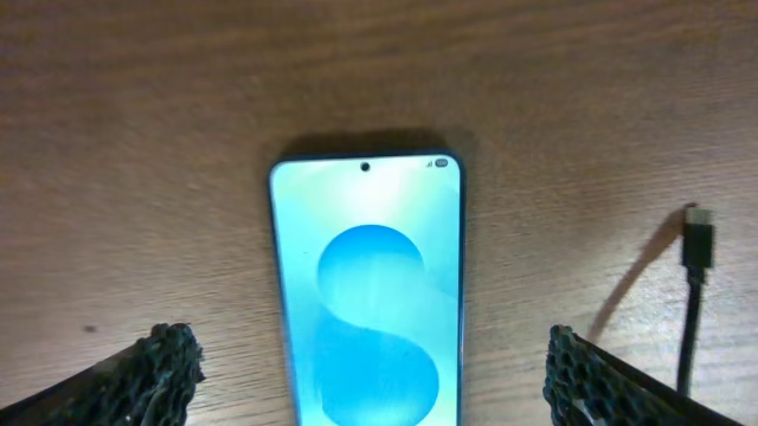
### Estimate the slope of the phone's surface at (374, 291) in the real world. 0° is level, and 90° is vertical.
1 degree

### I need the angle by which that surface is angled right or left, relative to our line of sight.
1 degree right

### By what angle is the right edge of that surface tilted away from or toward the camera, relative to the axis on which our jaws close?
2 degrees away

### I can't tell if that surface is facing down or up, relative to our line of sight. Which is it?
Down

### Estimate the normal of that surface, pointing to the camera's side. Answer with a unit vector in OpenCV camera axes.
[0.03, 0.25, -0.97]

